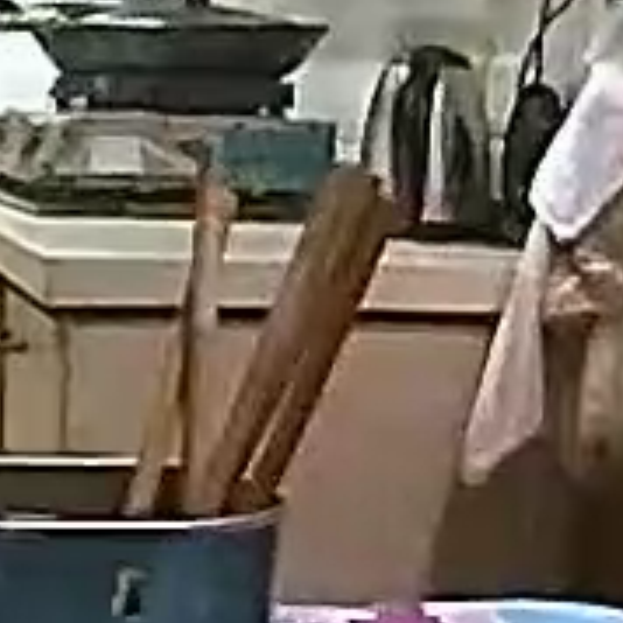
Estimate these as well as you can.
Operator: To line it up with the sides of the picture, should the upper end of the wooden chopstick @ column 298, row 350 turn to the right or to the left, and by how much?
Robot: Turn it 23° left.
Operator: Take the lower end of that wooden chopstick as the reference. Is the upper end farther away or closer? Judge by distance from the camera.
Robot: Farther away.
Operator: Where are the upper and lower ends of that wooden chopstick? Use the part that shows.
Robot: column 372, row 174 and column 222, row 526
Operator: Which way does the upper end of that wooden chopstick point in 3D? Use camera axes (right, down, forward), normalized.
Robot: x=0.39, y=-0.90, z=0.18
